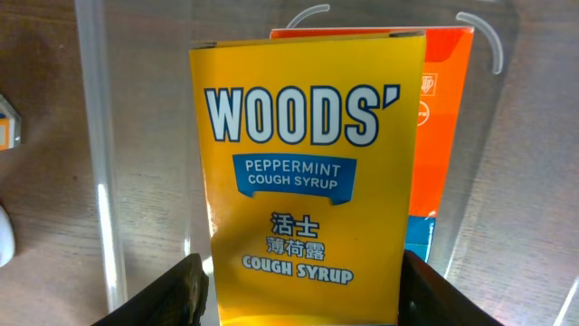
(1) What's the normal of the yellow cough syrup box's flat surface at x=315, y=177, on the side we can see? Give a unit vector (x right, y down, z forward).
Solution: [-0.22, 0.26, -0.94]
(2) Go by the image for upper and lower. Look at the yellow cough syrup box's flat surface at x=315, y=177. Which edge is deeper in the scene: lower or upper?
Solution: Lower.
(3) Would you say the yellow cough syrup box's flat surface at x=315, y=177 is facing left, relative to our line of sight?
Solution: Yep.
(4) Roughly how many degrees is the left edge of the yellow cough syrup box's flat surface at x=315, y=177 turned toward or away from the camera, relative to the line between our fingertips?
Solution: 13 deg away.
